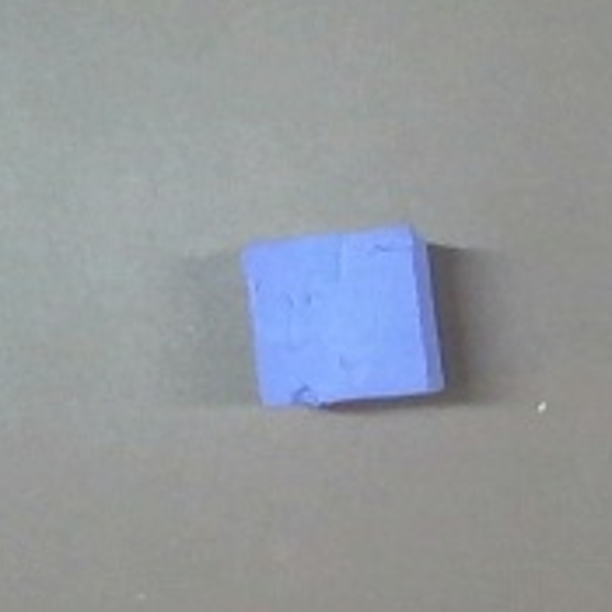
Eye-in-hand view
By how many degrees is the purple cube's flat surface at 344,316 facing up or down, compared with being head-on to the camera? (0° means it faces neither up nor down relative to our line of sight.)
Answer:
1 deg up
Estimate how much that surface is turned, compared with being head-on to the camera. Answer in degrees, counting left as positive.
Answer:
10
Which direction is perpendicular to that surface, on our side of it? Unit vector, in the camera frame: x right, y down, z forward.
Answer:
x=-0.20, y=-0.03, z=-0.98
